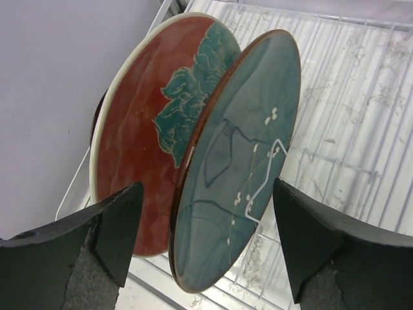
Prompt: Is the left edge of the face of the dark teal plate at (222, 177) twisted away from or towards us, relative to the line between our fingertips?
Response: Towards us.

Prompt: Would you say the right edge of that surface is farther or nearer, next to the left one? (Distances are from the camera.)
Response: Farther.

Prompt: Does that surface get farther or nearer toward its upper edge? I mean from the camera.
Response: Nearer.

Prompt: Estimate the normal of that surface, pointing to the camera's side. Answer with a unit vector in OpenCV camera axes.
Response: x=0.83, y=0.30, z=-0.47

